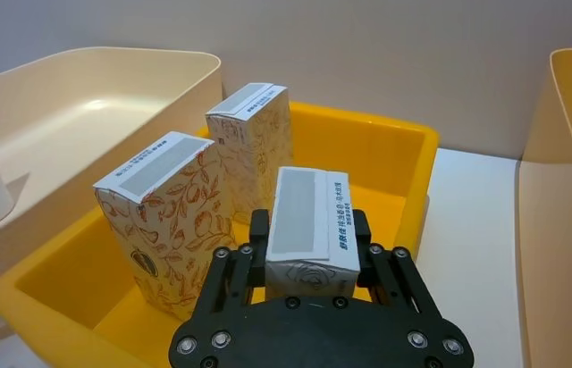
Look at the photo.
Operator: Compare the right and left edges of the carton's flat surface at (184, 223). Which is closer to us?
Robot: Left
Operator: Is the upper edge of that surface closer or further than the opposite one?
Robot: Closer
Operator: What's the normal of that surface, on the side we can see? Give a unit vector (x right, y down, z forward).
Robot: x=0.89, y=0.22, z=-0.40
